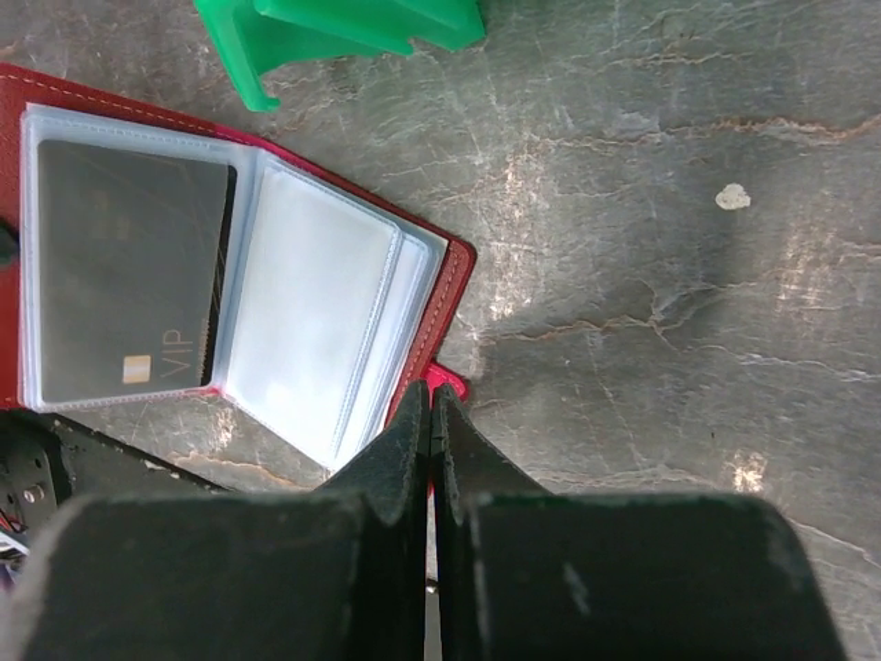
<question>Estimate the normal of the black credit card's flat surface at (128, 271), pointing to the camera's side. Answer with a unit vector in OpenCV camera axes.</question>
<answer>(0.59, 0.47, -0.66)</answer>
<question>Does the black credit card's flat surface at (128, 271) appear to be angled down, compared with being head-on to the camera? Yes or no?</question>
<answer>Yes.</answer>
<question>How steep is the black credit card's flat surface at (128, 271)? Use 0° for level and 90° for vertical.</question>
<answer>65 degrees.</answer>
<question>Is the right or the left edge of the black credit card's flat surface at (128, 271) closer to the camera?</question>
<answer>The left edge.</answer>
